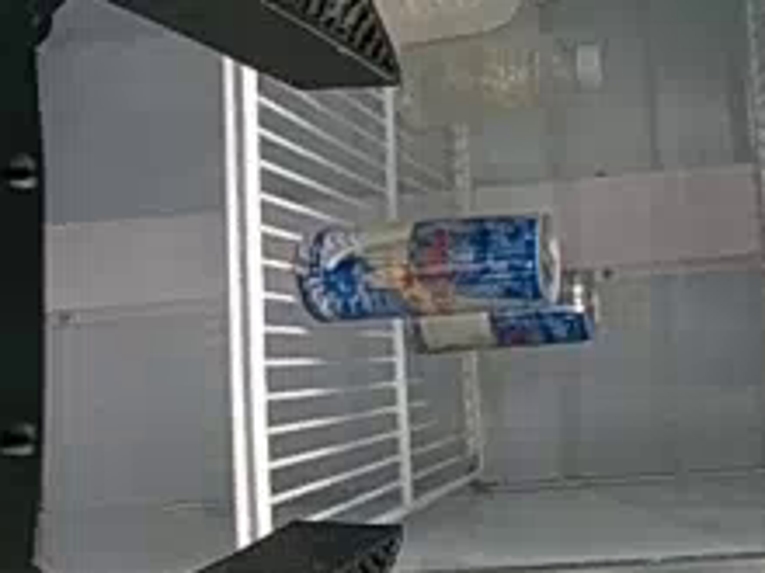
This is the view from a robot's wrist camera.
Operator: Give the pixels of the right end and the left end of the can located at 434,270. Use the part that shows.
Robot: 559,264 and 296,276
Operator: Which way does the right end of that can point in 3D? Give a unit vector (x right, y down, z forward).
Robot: (0.94, -0.05, -0.33)
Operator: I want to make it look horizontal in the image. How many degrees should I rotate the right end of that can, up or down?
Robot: turn it down by 3 degrees
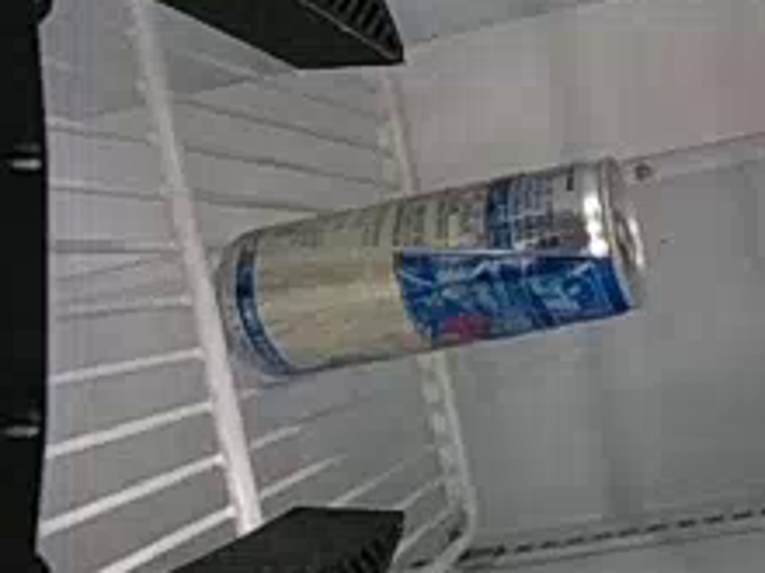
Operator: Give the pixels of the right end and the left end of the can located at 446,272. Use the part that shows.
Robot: 639,234 and 223,315
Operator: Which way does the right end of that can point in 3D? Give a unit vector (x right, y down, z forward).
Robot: (0.87, -0.18, -0.46)
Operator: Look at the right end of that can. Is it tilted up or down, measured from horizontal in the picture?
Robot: up
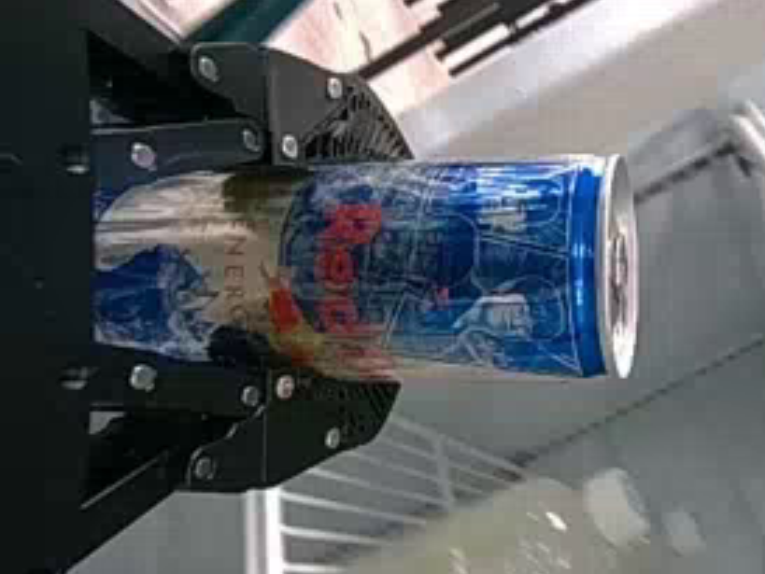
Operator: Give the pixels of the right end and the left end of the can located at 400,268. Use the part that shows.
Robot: 638,261 and 93,276
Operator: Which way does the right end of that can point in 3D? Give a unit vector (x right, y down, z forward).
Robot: (0.87, -0.01, -0.49)
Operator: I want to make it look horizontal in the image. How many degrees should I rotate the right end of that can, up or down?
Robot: turn it down by 2 degrees
